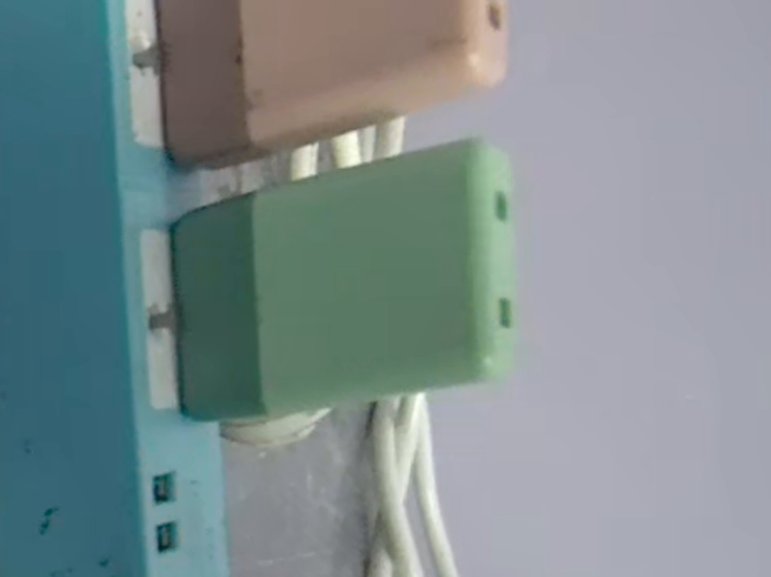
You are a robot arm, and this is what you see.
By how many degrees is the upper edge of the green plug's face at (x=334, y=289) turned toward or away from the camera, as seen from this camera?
away from the camera by 3 degrees
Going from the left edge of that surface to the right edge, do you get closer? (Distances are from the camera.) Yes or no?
yes
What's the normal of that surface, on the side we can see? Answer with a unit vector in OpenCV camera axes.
x=-0.17, y=-0.05, z=-0.98
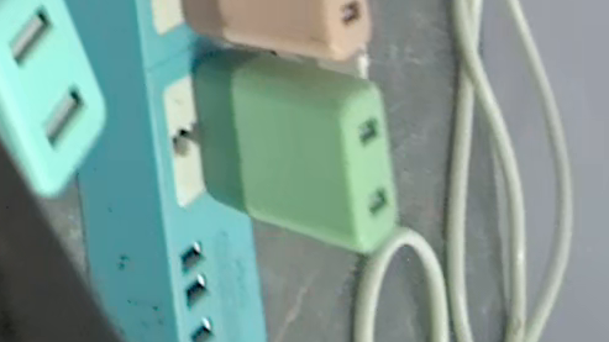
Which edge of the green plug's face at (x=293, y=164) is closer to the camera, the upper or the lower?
the upper edge
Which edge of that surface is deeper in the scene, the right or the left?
the left edge
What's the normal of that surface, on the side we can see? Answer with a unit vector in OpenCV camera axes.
x=-0.44, y=0.35, z=-0.83
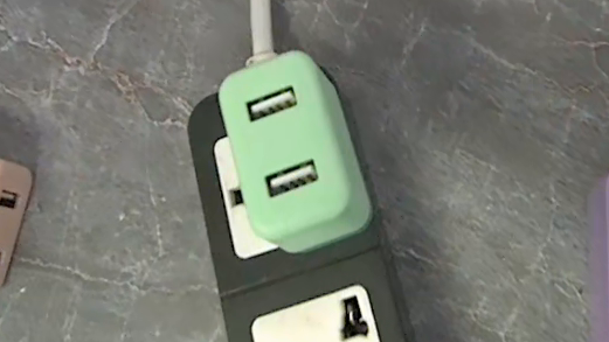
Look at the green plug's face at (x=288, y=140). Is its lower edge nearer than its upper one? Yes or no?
yes
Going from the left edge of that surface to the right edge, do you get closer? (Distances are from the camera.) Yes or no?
yes
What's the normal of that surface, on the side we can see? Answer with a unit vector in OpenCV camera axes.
x=-0.18, y=-0.14, z=-0.97
